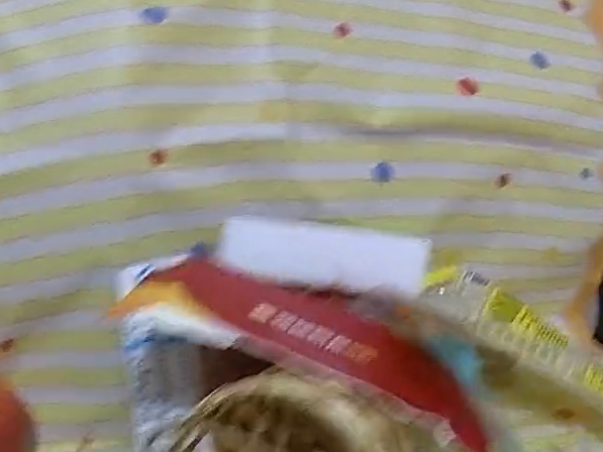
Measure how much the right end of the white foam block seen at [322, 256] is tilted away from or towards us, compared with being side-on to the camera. 2 degrees towards us
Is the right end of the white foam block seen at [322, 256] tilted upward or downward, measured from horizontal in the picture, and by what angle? 8 degrees downward
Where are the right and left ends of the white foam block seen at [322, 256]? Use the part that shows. [426, 273] and [216, 244]
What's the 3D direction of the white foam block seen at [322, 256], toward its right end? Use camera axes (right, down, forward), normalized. x=0.99, y=0.13, z=-0.07
